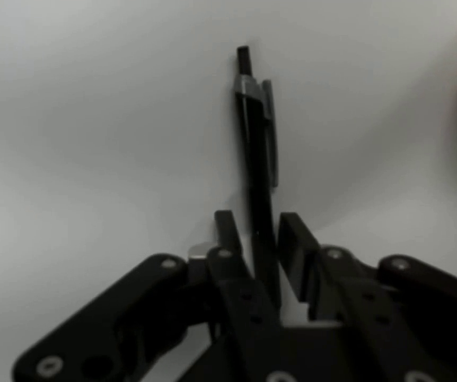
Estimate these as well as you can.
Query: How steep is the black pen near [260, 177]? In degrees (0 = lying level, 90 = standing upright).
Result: 1°
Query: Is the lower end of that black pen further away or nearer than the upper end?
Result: Further away
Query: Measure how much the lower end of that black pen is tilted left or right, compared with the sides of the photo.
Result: 4° right
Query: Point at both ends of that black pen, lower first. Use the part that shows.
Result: [268, 308] and [251, 45]
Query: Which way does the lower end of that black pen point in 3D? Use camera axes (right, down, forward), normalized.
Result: [0.09, 0.92, 0.38]
